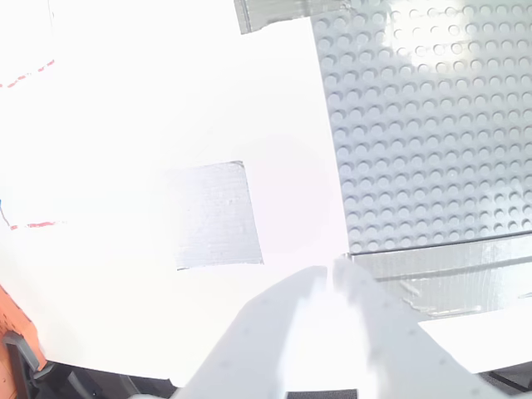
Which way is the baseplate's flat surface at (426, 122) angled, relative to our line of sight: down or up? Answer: Down
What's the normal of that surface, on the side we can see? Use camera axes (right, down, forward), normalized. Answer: [-0.22, 0.41, -0.88]
